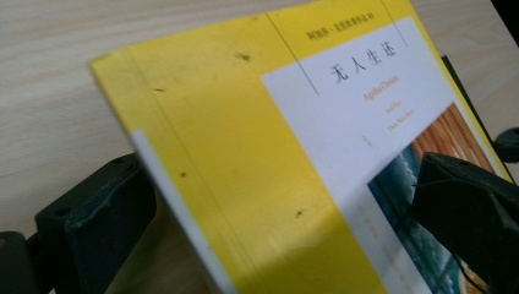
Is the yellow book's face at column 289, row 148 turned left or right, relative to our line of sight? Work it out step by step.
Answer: Normal (right, down, forward): x=0.43, y=-0.24, z=-0.87
Result: Right.
